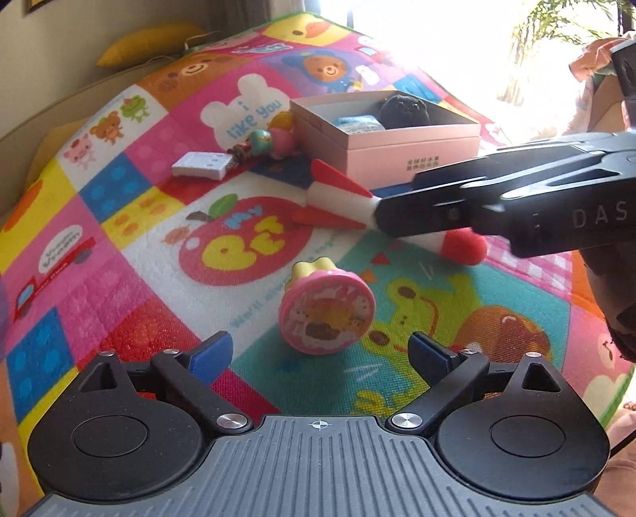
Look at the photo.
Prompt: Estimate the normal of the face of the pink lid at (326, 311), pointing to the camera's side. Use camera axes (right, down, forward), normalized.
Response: (0.12, 0.43, -0.89)

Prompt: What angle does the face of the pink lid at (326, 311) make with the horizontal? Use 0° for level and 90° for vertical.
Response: 73 degrees

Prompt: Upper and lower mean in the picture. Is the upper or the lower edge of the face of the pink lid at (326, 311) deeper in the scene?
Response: lower

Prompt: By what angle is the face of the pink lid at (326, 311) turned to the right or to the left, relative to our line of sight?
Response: 10 degrees right

